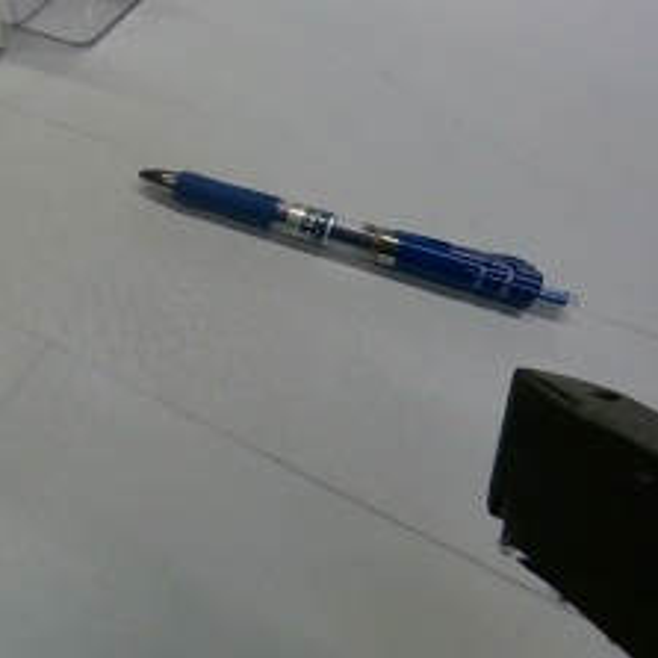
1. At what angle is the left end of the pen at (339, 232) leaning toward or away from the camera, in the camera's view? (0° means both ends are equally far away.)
Away by 5 deg
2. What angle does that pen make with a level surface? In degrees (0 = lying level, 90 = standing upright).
0 deg
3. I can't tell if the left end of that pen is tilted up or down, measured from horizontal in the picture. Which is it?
Up
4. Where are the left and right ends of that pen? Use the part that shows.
(140, 175) and (570, 300)
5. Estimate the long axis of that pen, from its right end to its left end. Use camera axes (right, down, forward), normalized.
(-0.94, -0.34, 0.05)
